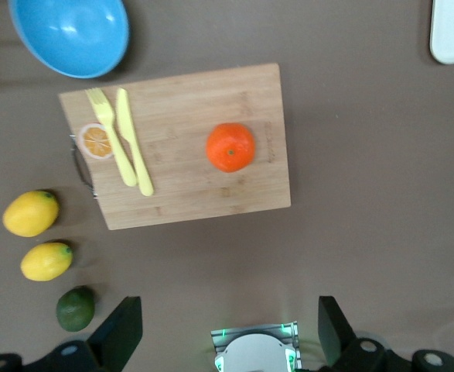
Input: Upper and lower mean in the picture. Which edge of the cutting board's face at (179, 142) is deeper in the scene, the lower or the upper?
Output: Lower.
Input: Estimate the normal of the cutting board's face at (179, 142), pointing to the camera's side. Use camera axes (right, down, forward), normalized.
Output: (-0.03, 0.39, -0.92)
